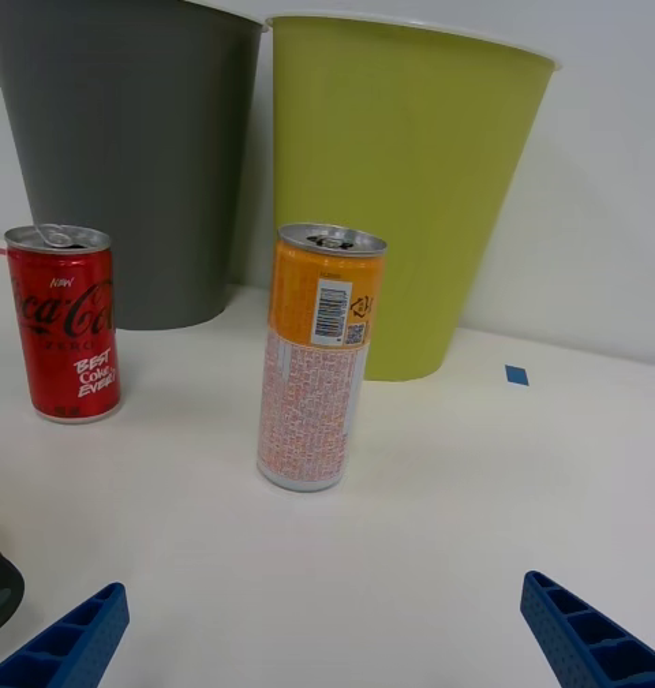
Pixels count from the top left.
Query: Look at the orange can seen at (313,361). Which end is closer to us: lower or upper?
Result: Upper
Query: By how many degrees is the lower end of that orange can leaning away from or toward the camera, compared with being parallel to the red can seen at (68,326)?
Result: 2° away
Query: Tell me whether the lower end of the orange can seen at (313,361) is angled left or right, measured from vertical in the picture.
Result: Left
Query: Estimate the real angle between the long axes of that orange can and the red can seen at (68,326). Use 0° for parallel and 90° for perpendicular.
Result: 2°
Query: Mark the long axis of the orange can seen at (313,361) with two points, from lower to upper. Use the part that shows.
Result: (293,489) and (335,225)
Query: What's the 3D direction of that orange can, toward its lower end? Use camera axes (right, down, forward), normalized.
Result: [-0.15, 0.90, 0.40]
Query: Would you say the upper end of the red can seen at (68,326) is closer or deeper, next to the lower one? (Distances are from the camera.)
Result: Closer
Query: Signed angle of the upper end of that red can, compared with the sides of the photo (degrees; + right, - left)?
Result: -5
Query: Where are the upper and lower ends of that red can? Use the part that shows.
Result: (60,225) and (76,421)
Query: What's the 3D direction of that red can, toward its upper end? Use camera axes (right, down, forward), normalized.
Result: [0.17, -0.92, -0.36]
